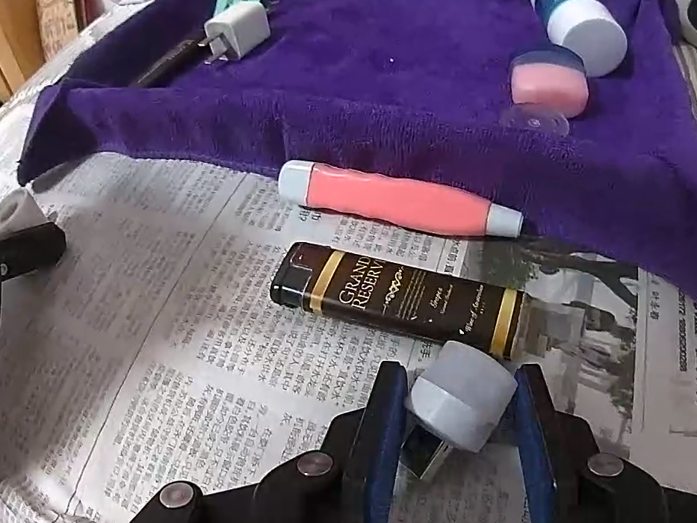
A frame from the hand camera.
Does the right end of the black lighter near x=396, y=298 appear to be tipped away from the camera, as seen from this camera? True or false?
False.
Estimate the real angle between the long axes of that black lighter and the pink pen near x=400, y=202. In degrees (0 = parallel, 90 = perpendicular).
1 deg.
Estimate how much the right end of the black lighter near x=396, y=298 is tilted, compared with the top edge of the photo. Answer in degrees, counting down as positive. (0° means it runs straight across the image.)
14
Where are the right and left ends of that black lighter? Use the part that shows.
x=518, y=327 and x=274, y=267
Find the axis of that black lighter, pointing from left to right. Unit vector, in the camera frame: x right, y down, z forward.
(0.91, 0.22, -0.34)
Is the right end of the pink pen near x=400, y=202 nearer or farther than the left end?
Nearer.
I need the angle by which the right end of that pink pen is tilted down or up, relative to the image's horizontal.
Down by 12 deg.
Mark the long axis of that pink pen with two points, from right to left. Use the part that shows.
x=523, y=228 and x=277, y=178
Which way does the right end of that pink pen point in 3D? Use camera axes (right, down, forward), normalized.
(0.92, 0.22, -0.33)
